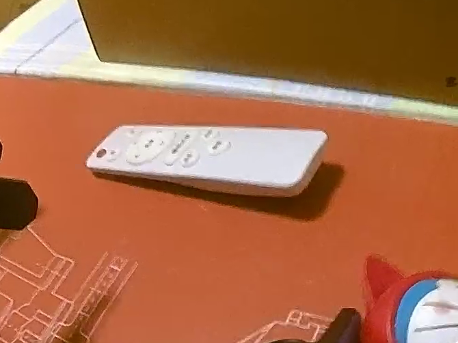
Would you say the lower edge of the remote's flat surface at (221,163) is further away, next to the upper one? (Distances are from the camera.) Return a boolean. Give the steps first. Normal (right, down, forward): [-0.35, -0.74, -0.57]
Result: false
